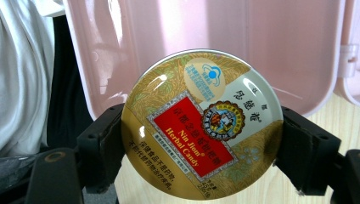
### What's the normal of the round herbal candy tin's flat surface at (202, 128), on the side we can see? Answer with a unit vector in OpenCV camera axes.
x=-0.04, y=0.25, z=-0.97

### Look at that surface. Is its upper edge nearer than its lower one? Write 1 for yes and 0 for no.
1

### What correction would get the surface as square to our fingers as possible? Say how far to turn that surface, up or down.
turn it down by 3°

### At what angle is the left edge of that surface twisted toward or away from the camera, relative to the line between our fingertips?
away from the camera by 2°

